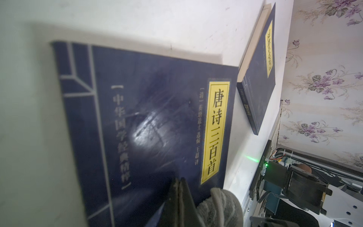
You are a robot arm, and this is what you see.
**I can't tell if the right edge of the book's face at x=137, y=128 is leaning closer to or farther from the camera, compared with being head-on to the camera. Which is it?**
Farther

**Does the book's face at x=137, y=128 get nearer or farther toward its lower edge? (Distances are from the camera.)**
Farther

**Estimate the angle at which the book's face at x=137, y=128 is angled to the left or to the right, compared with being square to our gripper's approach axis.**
43 deg right

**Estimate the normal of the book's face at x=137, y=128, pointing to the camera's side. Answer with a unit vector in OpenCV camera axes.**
(0.69, 0.24, -0.68)

